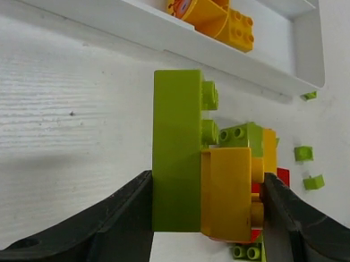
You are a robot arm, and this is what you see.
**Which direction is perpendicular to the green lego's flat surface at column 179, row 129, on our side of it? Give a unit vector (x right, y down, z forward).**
(-0.18, -0.19, -0.97)

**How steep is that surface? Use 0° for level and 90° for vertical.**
47 degrees

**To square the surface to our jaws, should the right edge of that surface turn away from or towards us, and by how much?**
turn it away from us by 2 degrees

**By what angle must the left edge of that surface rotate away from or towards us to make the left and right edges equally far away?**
turn it towards us by 10 degrees

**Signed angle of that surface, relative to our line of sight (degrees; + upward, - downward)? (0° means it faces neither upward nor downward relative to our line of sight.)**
11

